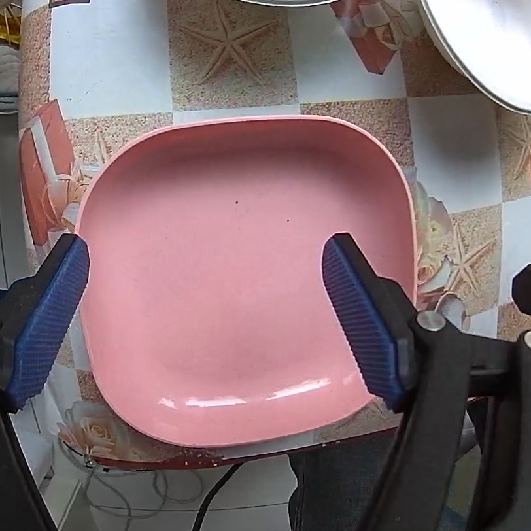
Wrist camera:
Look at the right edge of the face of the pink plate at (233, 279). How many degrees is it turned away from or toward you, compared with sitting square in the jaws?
1 deg away from me
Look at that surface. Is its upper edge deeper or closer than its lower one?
closer
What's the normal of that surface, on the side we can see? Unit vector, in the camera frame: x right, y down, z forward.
(0.17, 0.22, -0.96)
